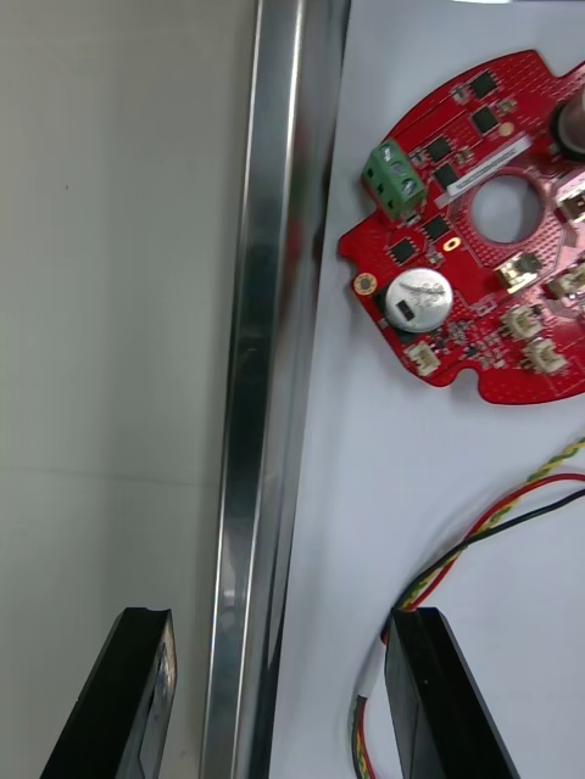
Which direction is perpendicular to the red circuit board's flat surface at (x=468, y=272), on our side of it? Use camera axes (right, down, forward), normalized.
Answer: (-0.13, 0.10, -0.99)
